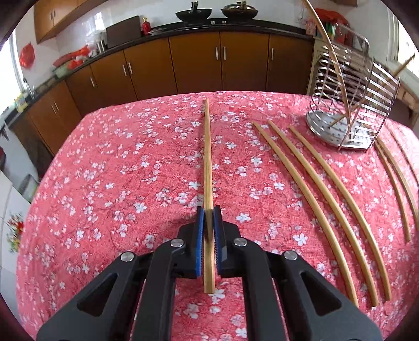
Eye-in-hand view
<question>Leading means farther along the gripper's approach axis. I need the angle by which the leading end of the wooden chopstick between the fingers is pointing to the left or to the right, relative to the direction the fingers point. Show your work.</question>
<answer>Ends: upper 207,97; lower 209,293
Axis, lower to upper (right, down, forward): [-0.02, -0.78, 0.63]
Fingers: [-0.01, -0.26, 0.96]
Result: 1 degree left</answer>
